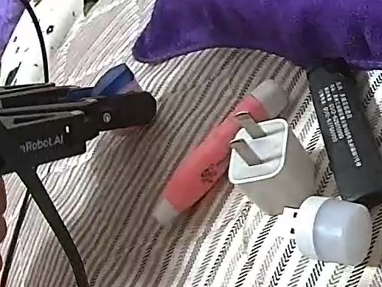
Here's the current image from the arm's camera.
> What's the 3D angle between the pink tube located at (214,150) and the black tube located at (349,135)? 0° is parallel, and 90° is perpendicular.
60°
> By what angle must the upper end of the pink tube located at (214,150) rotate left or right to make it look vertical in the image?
turn it left by 38°
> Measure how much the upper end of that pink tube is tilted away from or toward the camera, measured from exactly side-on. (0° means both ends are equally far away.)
toward by 3°
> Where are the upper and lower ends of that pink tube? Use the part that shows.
(274,78) and (161,225)
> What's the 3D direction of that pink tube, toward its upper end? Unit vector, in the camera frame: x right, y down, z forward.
x=0.65, y=-0.75, z=-0.08
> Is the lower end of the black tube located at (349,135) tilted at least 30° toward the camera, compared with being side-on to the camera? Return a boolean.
true
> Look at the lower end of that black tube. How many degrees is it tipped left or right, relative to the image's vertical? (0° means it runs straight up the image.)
right by 17°
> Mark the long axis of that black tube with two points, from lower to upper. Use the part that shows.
(374,209) and (328,60)
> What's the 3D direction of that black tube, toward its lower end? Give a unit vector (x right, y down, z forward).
x=0.00, y=0.74, z=-0.67
